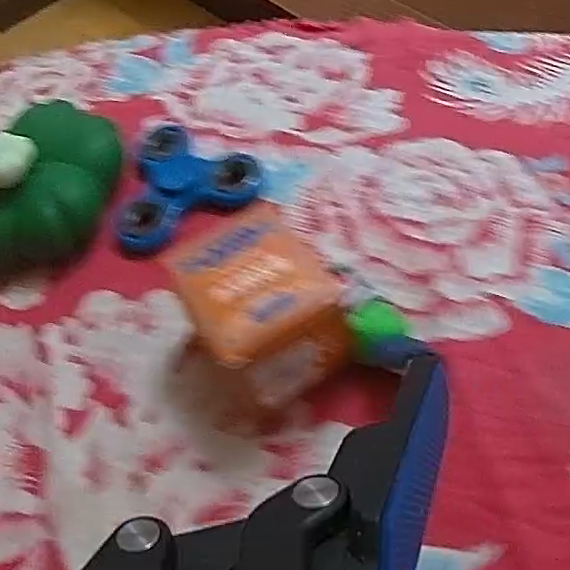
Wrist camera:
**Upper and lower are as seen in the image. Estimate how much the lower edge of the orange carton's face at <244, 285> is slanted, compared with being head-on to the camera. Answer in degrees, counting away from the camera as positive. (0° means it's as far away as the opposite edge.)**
-35

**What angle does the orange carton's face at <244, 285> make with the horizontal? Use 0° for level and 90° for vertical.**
1°

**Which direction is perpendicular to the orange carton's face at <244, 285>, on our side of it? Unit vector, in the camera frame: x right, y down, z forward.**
(-0.12, -0.57, -0.81)

